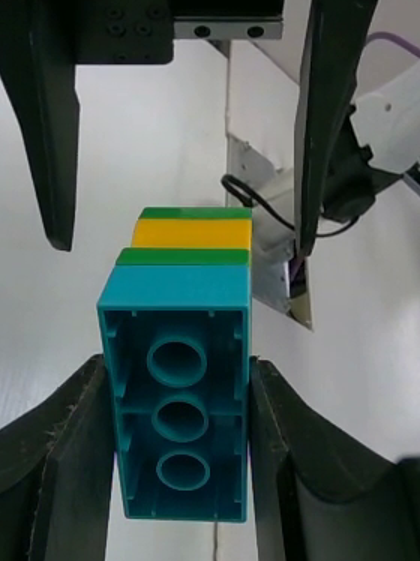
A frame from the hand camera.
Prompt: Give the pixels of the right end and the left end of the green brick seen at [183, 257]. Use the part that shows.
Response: [249, 256] and [117, 257]

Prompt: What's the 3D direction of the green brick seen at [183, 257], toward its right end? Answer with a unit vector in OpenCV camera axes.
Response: x=1.00, y=0.00, z=-0.03

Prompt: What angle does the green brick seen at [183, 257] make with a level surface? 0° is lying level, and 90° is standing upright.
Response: 45°.

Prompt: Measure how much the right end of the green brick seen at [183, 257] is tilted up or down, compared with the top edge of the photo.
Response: 0°.

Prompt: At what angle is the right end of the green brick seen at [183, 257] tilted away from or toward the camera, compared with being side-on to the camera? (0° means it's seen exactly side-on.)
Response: Toward the camera by 4°.

